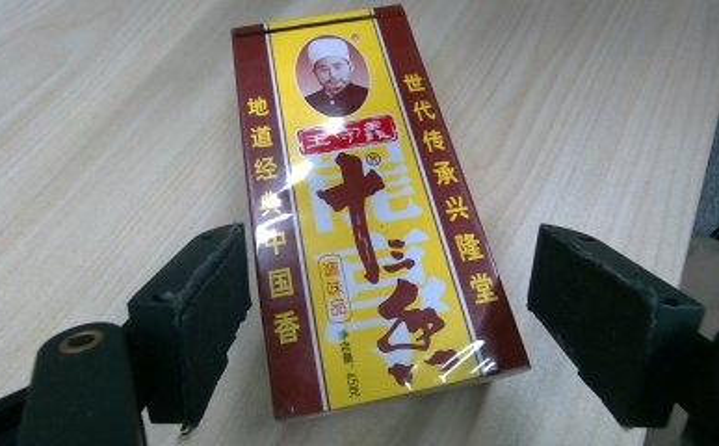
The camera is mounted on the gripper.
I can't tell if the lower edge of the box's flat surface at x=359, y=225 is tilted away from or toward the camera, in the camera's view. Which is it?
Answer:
toward
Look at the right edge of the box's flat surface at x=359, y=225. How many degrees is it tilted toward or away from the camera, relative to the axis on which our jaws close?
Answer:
toward by 1 deg
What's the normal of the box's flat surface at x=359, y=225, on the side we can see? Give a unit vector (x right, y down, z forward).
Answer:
(-0.01, -0.38, -0.93)
